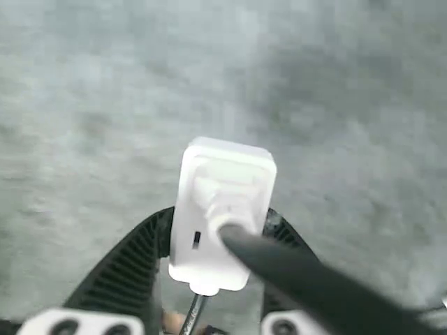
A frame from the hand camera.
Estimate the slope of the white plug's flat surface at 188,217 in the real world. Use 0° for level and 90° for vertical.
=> 12 degrees.
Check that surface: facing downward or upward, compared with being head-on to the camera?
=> Down.
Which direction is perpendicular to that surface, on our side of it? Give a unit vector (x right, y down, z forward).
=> (-0.04, 0.23, -0.97)
